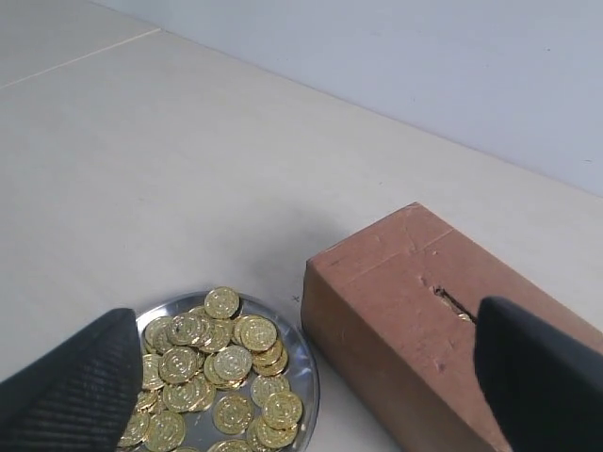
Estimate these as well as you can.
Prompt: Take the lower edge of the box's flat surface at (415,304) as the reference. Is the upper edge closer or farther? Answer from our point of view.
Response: farther

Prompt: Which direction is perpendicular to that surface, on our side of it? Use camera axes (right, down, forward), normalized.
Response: [0.02, -0.72, -0.69]

